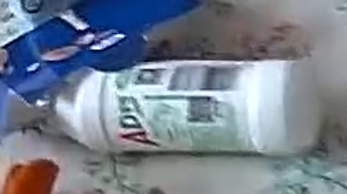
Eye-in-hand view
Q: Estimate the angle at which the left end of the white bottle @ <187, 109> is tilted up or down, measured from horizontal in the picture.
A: 2° down
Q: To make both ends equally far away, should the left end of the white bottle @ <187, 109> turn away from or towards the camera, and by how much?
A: Turn it 20° towards the camera
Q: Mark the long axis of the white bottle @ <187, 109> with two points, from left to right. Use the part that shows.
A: <54, 115> and <320, 106>
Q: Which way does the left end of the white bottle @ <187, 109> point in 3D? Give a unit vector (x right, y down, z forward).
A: x=-0.94, y=0.03, z=0.35
